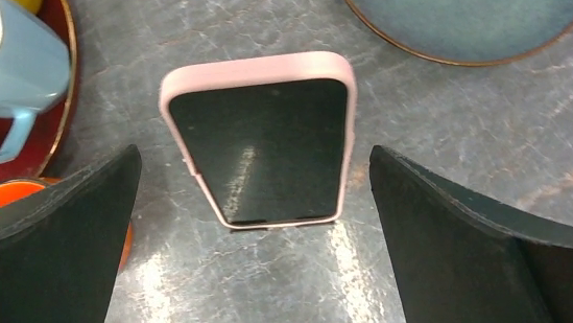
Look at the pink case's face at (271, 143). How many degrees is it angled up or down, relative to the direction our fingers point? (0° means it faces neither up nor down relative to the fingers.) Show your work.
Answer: Normal (right, down, forward): (0.08, 0.88, -0.46)
Fingers: (-0.05, -0.85, 0.52)
Result: Down by 4 deg
